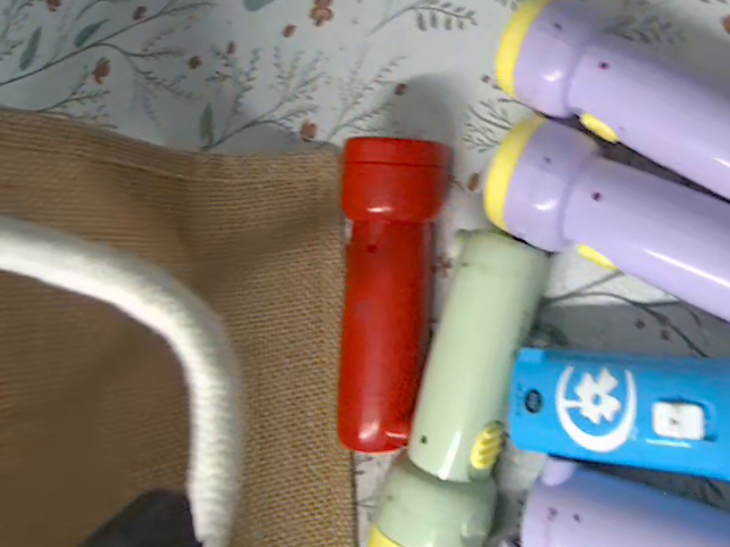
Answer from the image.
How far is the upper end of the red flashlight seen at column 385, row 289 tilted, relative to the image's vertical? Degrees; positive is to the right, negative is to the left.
4
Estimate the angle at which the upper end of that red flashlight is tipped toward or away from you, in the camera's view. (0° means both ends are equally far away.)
Toward me by 6°.
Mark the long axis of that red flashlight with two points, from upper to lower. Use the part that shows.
column 394, row 138 and column 375, row 453
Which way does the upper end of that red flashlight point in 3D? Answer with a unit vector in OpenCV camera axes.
x=0.04, y=-1.00, z=-0.08
